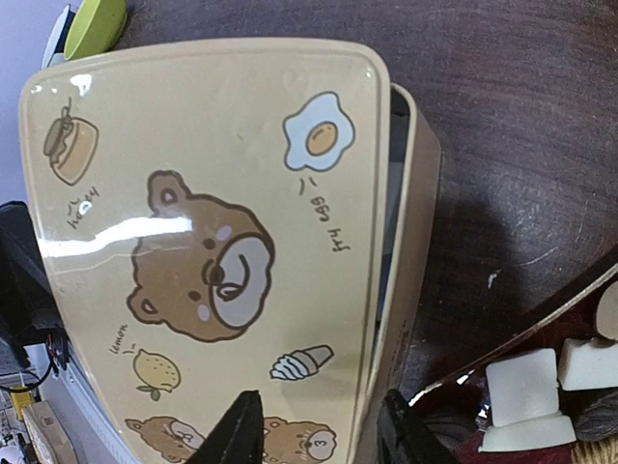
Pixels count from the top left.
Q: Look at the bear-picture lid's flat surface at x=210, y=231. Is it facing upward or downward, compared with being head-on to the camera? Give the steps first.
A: Normal (right, down, forward): x=0.05, y=0.28, z=-0.96
Result: downward
